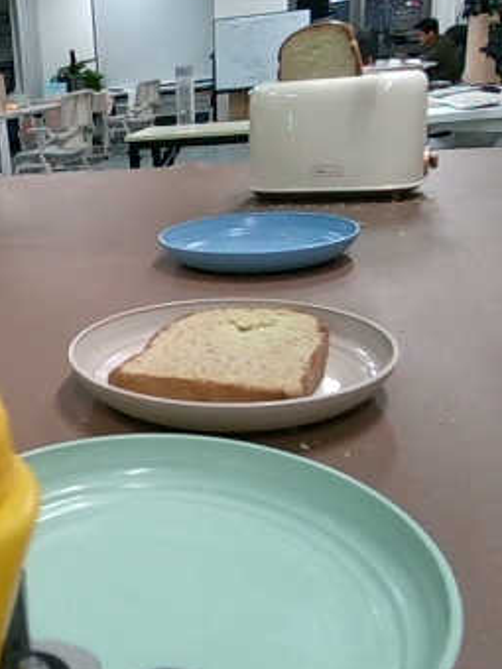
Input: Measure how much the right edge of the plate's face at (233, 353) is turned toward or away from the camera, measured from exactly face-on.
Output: Toward the camera by 3°.
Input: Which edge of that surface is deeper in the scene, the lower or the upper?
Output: The upper edge.
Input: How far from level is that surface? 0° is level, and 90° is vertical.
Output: 1°.
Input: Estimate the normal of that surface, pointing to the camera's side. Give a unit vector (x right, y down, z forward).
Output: (-0.01, -0.95, -0.32)
